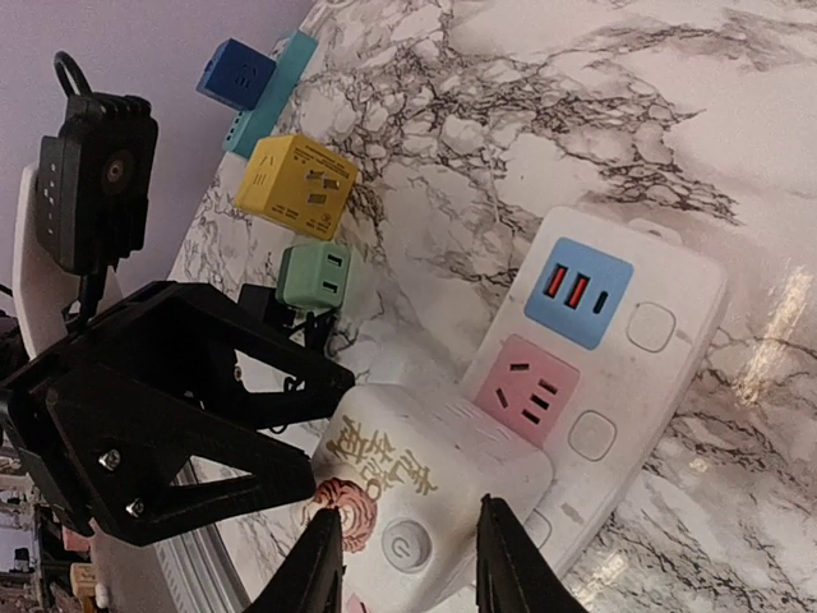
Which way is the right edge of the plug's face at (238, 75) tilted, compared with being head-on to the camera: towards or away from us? away
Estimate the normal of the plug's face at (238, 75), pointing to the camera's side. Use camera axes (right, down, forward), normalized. x=0.61, y=0.39, z=-0.69
